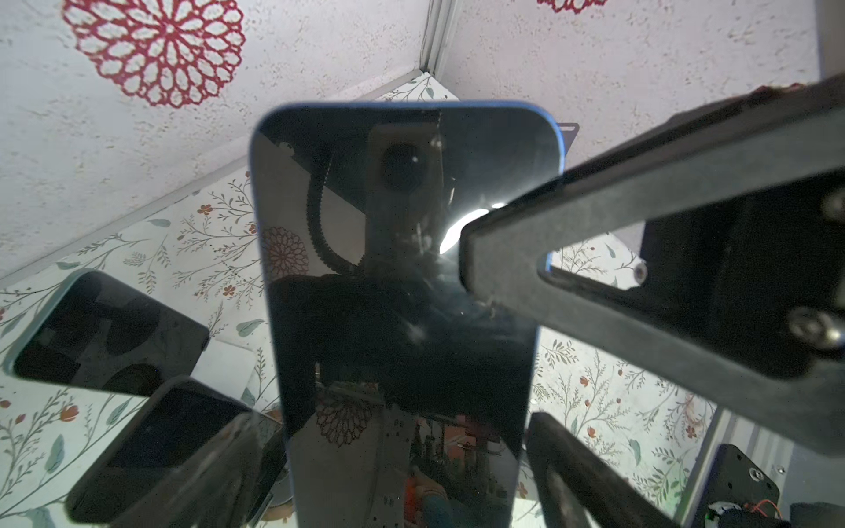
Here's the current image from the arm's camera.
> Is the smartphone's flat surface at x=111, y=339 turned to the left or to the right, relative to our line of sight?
Right
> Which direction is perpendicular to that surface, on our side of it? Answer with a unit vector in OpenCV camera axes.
x=0.98, y=0.18, z=-0.08
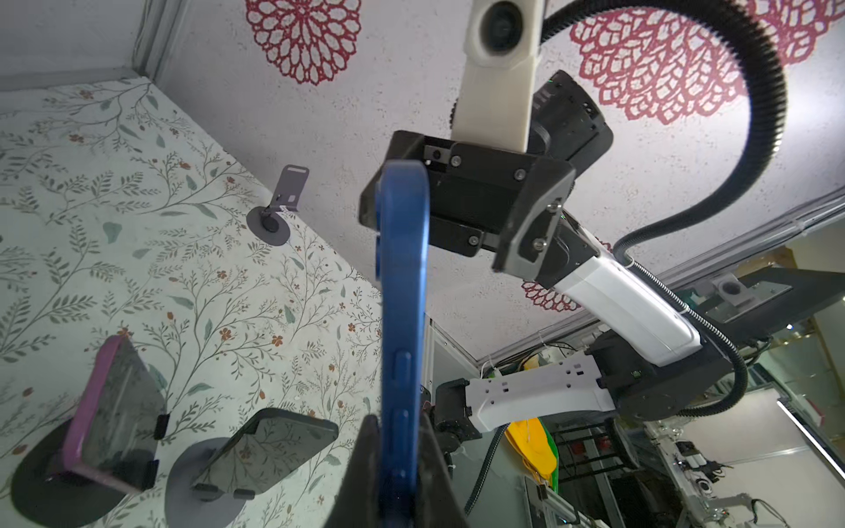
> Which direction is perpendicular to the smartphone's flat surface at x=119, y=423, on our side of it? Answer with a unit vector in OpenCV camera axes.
x=0.88, y=0.06, z=0.47
